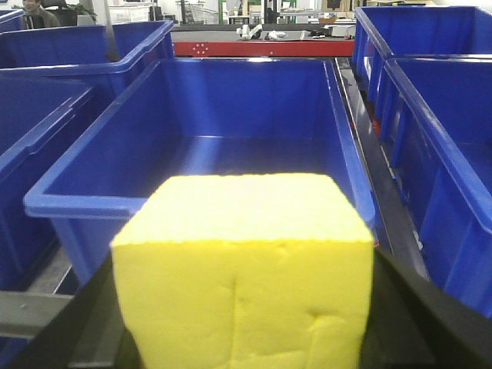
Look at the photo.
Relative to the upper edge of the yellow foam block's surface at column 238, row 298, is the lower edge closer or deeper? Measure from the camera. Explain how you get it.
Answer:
Normal (right, down, forward): x=0.03, y=0.42, z=-0.91
Result: Deeper
